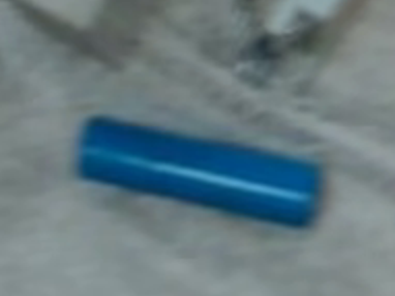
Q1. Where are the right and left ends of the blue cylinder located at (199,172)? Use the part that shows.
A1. (319,198) and (79,146)

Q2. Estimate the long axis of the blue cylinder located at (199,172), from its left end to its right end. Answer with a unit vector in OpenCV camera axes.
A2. (0.96, 0.21, -0.18)

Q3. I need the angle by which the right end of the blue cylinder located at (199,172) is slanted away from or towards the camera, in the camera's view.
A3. Towards the camera by 10°

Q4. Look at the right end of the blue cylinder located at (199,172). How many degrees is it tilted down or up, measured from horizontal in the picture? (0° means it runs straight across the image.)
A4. Down by 12°

